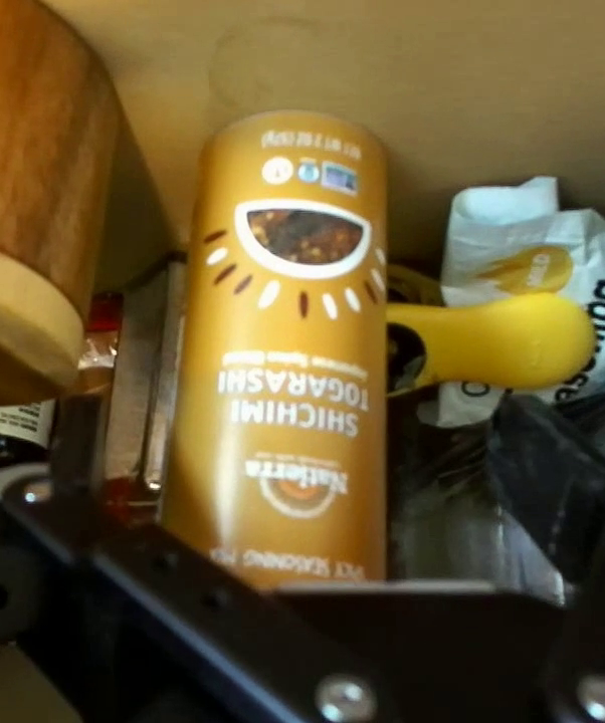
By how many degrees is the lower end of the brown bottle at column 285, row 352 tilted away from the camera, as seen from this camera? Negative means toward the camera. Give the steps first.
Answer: Ends: lower column 269, row 587; upper column 302, row 112
Axis, upper to lower (right, down, forward): x=-0.06, y=0.94, z=-0.33
Result: -22
